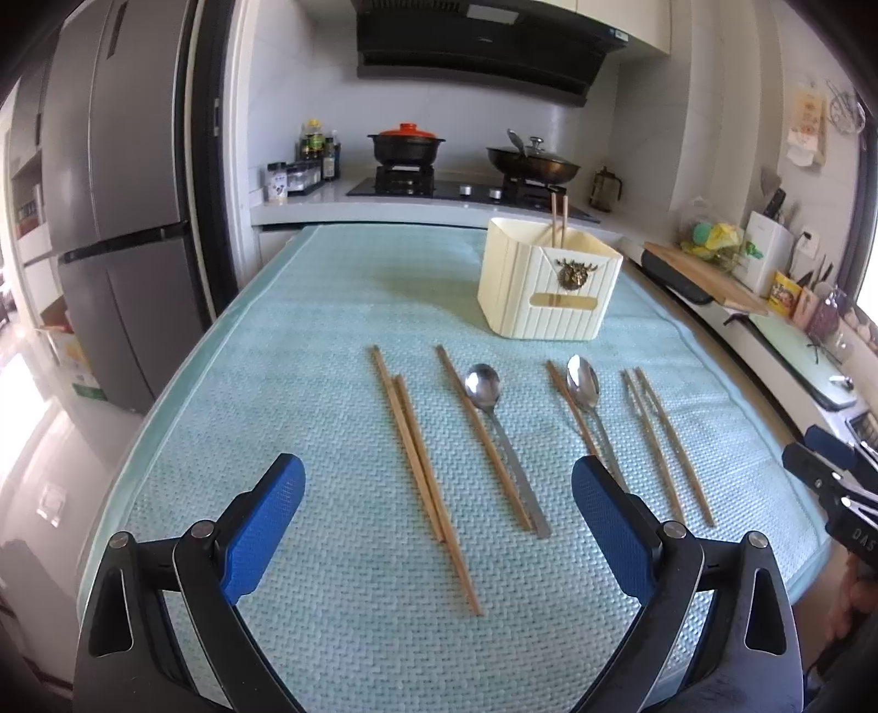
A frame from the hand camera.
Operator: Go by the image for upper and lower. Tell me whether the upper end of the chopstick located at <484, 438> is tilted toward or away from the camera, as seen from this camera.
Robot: Away from the camera
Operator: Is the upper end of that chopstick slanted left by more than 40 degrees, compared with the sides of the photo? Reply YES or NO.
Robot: NO
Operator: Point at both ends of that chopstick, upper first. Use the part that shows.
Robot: <437, 345> and <530, 530>
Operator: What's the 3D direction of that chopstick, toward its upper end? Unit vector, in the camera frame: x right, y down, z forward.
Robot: [-0.29, -0.59, 0.76]
